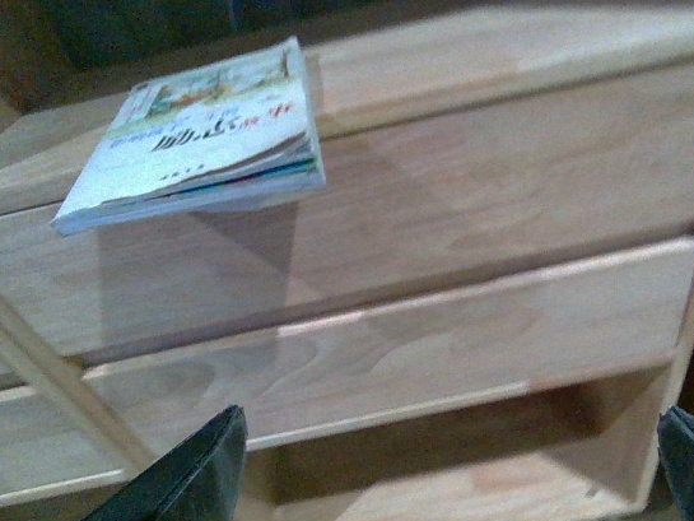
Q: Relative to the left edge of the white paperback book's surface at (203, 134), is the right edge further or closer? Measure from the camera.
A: Closer.
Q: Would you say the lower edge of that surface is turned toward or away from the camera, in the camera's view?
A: Toward the camera.
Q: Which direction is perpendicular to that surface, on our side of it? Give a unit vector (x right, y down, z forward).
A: (-0.28, -0.76, -0.59)
